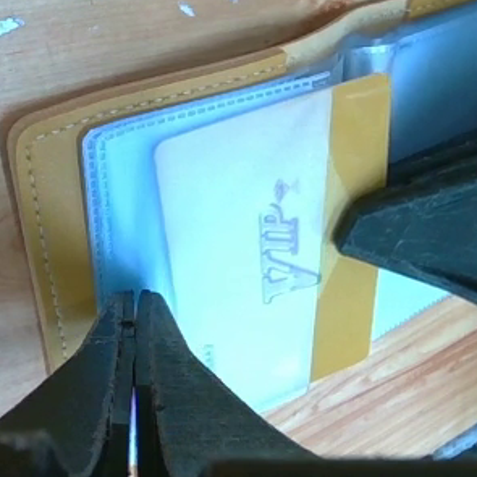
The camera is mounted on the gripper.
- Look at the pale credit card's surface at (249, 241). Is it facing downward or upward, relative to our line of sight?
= Down.
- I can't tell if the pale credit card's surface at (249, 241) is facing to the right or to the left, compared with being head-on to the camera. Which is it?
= Right.
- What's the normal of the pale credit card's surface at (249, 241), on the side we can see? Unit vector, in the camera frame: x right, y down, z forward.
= x=0.48, y=0.48, z=-0.73
